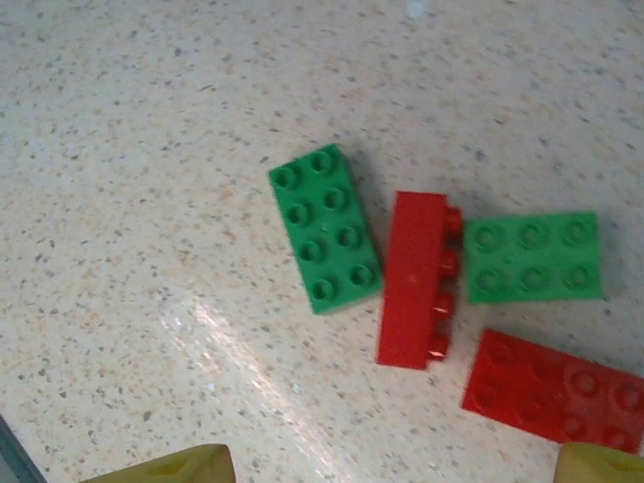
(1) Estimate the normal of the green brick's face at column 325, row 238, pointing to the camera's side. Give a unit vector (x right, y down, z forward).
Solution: [-0.29, -0.17, -0.94]
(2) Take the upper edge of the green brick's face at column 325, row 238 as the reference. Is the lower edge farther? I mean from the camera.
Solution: no
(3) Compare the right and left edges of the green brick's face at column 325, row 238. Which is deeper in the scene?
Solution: left
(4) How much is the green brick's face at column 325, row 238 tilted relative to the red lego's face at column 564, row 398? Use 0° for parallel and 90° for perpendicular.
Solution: 2°
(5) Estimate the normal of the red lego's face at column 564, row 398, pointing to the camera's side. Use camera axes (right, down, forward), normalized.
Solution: [-0.31, -0.13, -0.94]
